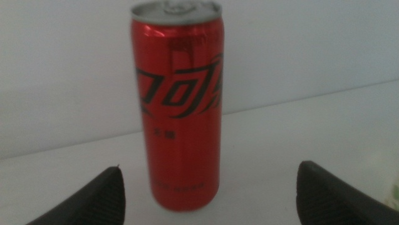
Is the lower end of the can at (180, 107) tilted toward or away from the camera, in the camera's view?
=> Away from the camera.
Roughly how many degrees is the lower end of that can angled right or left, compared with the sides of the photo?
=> 3 deg right.
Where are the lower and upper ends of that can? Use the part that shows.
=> (185, 210) and (176, 1)
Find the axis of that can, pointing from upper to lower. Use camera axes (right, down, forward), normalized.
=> [0.00, 0.85, 0.52]
